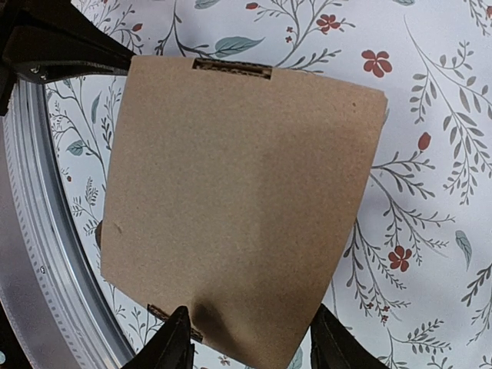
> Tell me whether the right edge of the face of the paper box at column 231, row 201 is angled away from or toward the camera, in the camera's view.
toward
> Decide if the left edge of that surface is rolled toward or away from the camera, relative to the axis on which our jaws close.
away
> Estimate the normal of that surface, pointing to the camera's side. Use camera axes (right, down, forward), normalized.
[-0.37, 0.07, -0.93]
